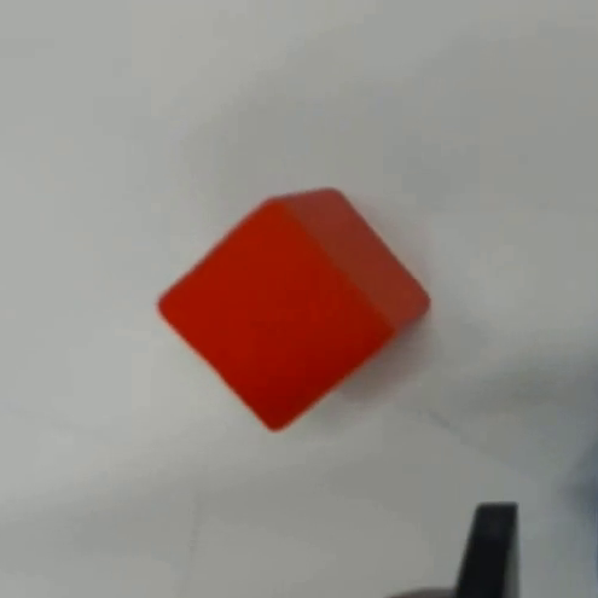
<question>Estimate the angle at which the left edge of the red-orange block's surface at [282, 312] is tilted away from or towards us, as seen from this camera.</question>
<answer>away from us by 20 degrees</answer>
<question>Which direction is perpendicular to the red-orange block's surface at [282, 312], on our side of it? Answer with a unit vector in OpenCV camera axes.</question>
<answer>x=-0.32, y=0.20, z=-0.93</answer>
